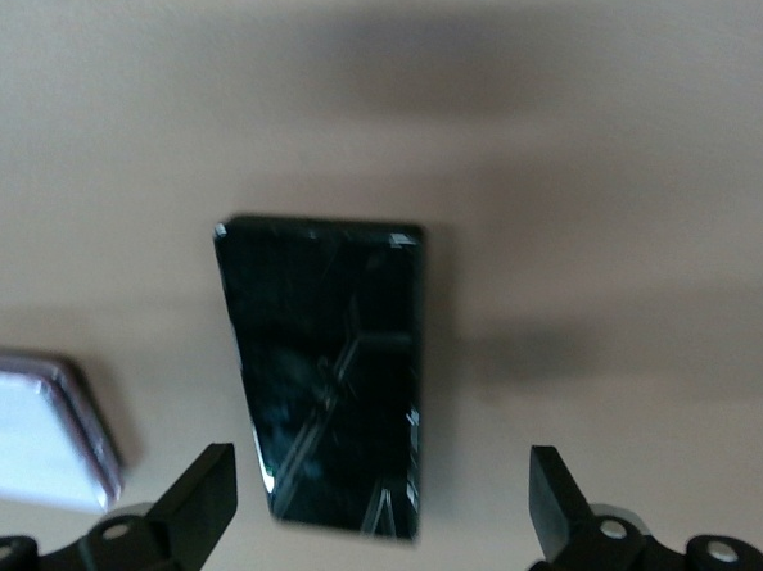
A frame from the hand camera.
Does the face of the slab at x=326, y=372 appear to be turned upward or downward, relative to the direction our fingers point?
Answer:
downward
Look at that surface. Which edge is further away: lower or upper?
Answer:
the lower edge
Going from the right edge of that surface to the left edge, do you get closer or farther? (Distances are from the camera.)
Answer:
farther
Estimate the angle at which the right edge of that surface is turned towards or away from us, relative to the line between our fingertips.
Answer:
towards us by 9°
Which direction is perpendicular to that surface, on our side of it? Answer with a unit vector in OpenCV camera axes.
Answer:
[-0.20, 0.50, -0.84]
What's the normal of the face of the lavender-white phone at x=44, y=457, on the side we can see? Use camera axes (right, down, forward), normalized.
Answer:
[-0.20, 0.51, -0.83]
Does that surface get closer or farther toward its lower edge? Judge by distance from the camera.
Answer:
farther
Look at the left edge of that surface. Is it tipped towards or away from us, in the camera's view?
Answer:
away from us
